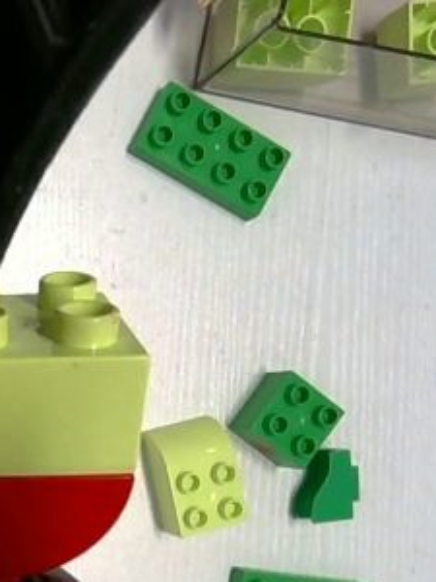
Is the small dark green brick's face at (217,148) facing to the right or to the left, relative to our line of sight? Right
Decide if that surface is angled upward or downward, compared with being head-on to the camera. Up
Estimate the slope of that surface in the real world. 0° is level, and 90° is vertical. 2 degrees
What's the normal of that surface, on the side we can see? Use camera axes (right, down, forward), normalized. x=0.43, y=-0.13, z=-0.89
